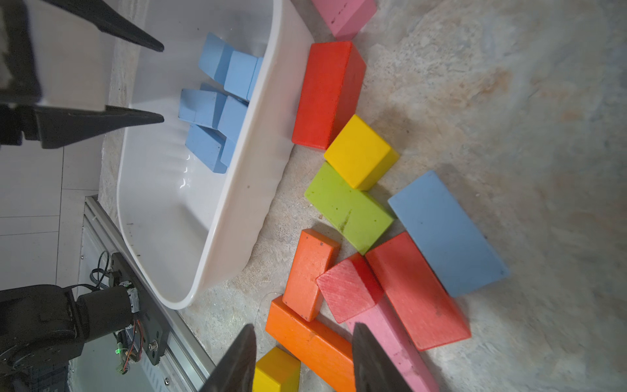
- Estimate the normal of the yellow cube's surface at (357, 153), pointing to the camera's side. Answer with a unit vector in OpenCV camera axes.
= [-0.48, 0.04, -0.88]
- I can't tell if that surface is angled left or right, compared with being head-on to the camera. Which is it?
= Left.
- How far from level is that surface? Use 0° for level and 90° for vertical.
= 3 degrees.
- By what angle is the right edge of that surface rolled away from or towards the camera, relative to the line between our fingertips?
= Towards the camera by 31 degrees.
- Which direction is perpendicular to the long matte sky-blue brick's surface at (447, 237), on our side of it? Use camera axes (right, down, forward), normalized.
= [-0.51, 0.01, -0.86]
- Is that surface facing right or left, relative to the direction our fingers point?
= Left.
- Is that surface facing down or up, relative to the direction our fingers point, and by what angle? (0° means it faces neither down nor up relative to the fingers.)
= Up by 23 degrees.
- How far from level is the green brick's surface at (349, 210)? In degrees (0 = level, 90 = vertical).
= 1 degree.
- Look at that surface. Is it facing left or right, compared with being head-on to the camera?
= Left.
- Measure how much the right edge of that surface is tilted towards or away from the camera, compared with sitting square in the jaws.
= Towards the camera by 32 degrees.
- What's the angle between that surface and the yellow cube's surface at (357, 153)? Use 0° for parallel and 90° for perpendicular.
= 2 degrees.
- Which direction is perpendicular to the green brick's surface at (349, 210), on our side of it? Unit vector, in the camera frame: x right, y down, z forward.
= [-0.50, 0.01, -0.87]
